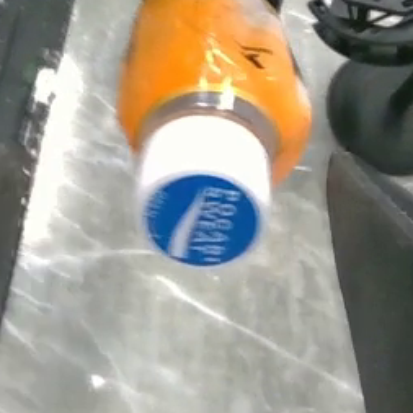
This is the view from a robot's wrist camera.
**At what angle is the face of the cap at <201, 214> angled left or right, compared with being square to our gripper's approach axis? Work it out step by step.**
Normal (right, down, forward): [-0.03, 0.60, -0.80]
Fingers: [0.00, -0.87, 0.49]
Result: left by 2°

